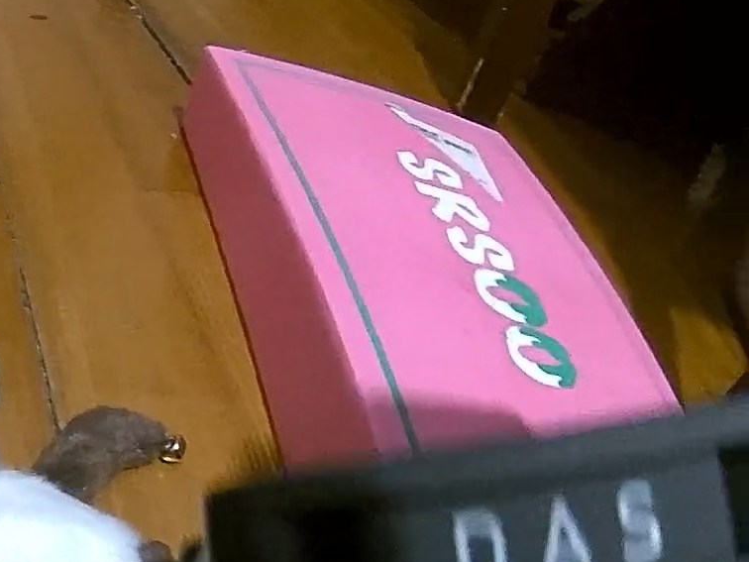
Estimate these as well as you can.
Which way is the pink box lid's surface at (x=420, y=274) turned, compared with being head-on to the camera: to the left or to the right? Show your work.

Normal (right, down, forward): x=0.43, y=-0.73, z=-0.54
Result: to the right

